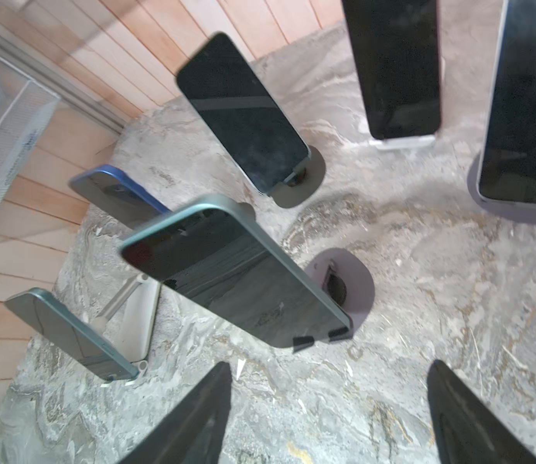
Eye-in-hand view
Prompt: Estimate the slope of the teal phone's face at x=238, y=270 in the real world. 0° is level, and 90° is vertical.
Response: 74 deg

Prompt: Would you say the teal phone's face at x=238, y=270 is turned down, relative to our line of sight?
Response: Yes

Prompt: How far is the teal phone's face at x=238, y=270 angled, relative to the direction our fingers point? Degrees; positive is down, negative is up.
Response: 19

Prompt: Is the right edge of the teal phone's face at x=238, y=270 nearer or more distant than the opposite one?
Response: Nearer

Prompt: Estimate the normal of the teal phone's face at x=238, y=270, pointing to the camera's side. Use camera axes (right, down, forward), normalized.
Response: [-0.07, 0.73, -0.68]

